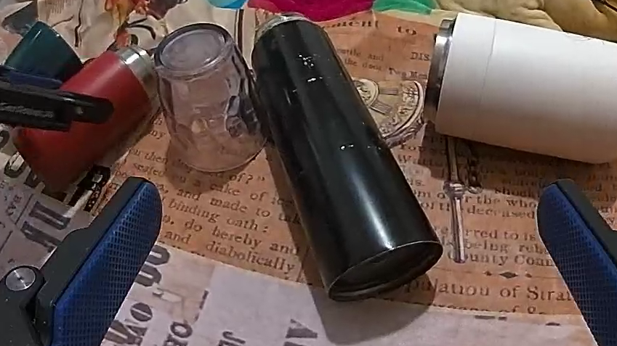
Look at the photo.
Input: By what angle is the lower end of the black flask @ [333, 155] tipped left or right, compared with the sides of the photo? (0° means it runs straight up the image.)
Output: Right by 24 degrees
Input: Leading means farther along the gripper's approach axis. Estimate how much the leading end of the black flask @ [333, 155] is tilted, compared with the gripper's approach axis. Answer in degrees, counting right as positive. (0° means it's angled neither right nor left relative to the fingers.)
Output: -22
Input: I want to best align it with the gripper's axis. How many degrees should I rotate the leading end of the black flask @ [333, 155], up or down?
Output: Turn it down by 25 degrees
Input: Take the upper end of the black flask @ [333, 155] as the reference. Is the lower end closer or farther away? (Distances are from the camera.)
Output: Closer
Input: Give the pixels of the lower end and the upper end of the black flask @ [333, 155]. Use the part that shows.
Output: [394, 290] and [274, 19]
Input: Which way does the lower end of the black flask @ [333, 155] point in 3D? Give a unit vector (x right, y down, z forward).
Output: [0.29, 0.77, -0.57]
